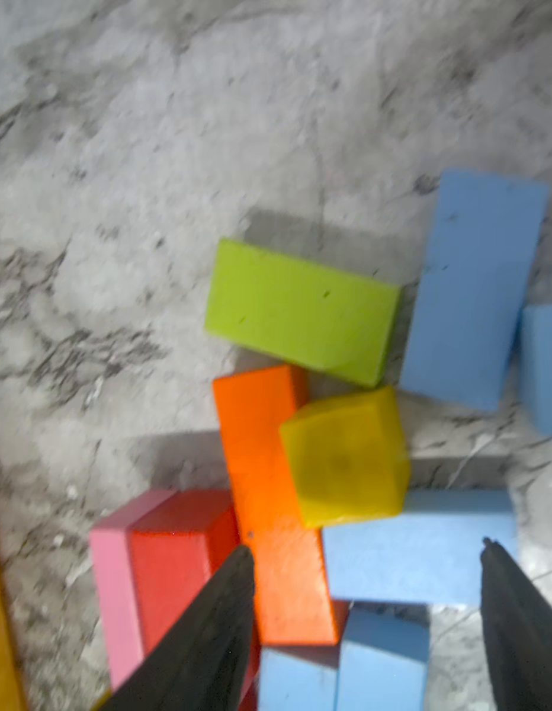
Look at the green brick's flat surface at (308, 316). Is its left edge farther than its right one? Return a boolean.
true

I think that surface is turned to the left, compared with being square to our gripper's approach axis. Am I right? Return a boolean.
true

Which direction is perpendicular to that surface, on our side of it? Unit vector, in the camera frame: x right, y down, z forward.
[-0.41, 0.14, -0.90]

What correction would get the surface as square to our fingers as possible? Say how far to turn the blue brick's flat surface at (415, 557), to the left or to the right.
turn it 13 deg right

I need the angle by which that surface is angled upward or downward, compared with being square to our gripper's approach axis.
19 deg up

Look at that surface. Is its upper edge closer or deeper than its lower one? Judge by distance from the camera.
closer

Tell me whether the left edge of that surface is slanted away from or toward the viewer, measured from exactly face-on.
away

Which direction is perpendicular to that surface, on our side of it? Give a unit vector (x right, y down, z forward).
[-0.43, 0.14, -0.89]

